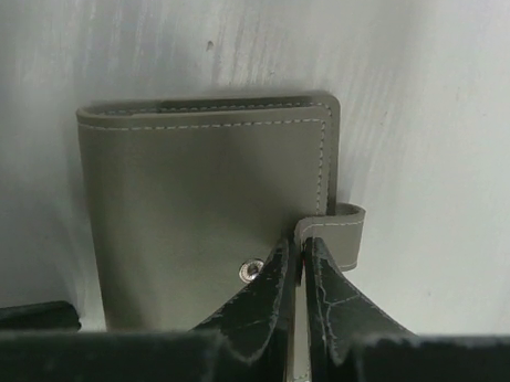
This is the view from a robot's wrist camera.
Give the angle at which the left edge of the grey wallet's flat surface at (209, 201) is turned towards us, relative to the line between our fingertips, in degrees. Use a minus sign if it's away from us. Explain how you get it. Normal (right, down, forward): x=0.19, y=0.35, z=-0.92
Line between the fingertips: x=0.99, y=0.00, z=-0.11
Result: 16
